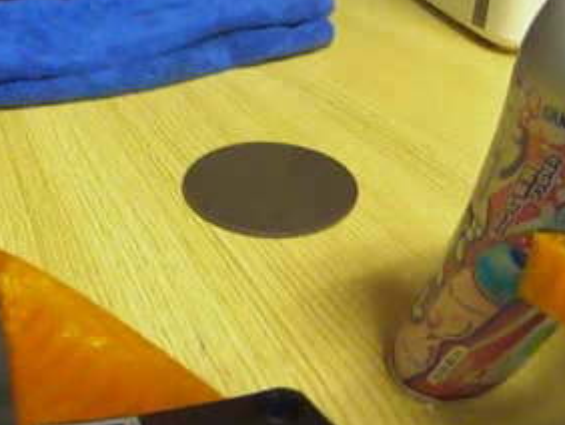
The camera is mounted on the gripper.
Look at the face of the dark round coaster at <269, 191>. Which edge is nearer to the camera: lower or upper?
The lower edge.
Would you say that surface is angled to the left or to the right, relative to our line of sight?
To the right.
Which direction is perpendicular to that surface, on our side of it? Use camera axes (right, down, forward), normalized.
x=0.15, y=-0.78, z=-0.61
